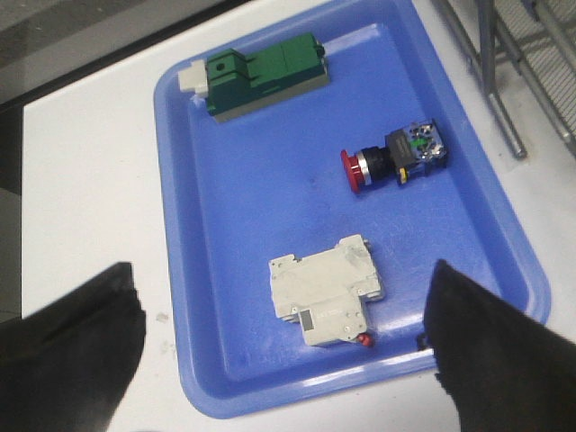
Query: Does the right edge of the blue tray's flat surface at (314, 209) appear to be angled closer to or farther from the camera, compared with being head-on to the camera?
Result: Closer to the camera.
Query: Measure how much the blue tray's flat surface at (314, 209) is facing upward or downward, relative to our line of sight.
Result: 21 deg upward.
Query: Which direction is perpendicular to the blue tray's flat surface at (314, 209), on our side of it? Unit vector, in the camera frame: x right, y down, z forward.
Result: x=-0.31, y=-0.33, z=-0.89
